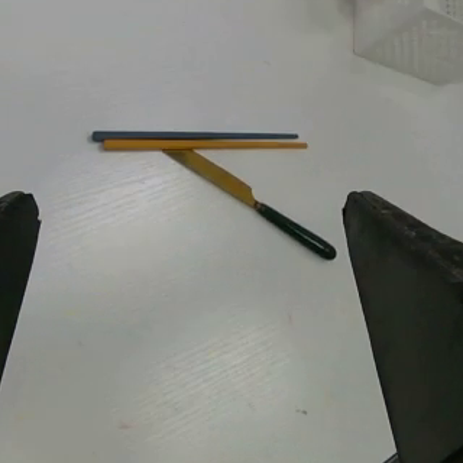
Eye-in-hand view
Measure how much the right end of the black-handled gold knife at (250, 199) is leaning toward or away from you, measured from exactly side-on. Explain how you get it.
Ends: right (333, 257); left (170, 143)
Axis, left to right (right, down, forward): (0.80, 0.54, 0.27)
Result: Away from me by 16 degrees
